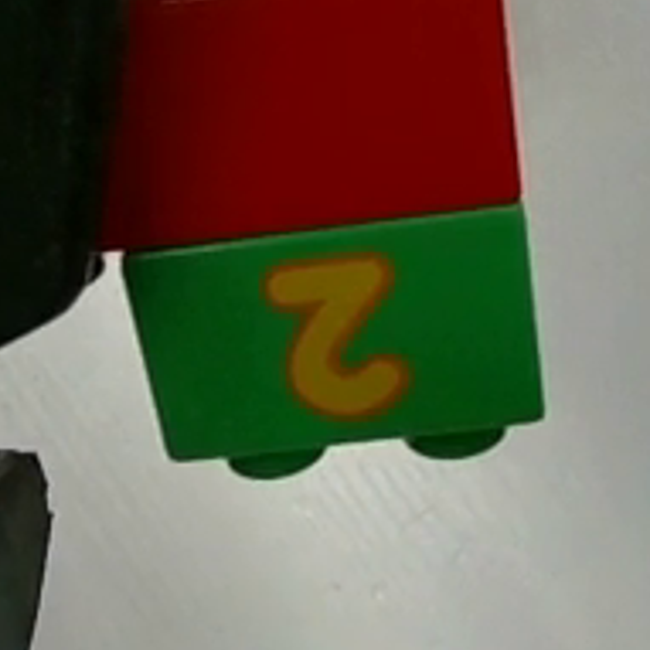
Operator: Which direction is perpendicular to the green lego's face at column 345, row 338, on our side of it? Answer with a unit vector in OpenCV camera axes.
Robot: [-0.08, 0.44, -0.90]
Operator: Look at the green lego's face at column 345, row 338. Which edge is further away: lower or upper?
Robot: The lower edge.
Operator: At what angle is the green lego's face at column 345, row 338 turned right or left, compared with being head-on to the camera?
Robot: 4° left.
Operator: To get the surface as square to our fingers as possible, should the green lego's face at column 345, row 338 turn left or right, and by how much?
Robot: Turn it 3° right.
